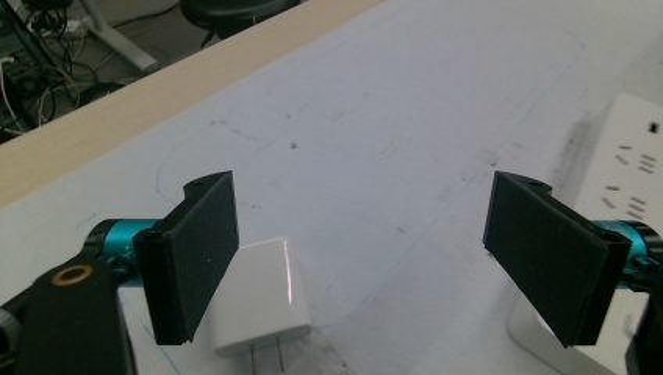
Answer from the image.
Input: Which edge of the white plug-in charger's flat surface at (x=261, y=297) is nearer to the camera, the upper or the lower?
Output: the lower edge
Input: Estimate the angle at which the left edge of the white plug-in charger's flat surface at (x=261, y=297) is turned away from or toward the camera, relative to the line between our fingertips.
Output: toward the camera by 2 deg
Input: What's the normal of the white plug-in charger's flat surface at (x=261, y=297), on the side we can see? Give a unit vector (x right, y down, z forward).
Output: [0.04, -0.62, -0.79]
